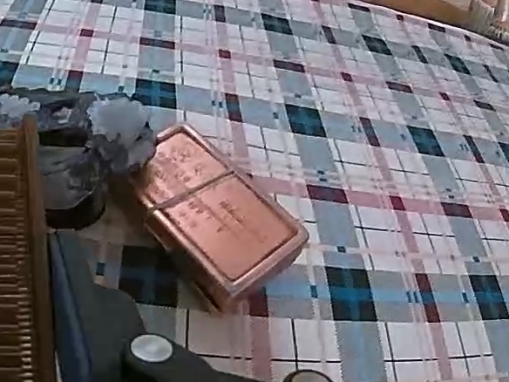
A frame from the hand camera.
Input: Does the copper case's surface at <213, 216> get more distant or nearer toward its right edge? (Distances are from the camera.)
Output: more distant
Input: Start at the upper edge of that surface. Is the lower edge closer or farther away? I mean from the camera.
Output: closer
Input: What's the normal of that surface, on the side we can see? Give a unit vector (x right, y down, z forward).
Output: (0.25, -0.65, -0.72)
